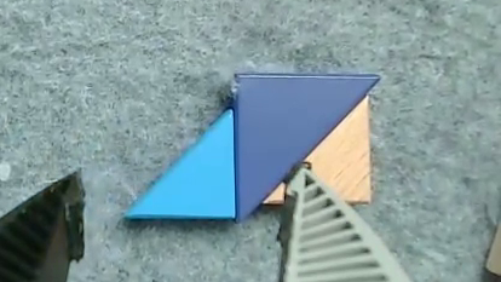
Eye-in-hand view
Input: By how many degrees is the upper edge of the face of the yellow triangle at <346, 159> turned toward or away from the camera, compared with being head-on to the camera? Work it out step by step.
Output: Normal (right, down, forward): (0.28, -0.04, -0.96)
Result: Away from the camera by 1 degree.
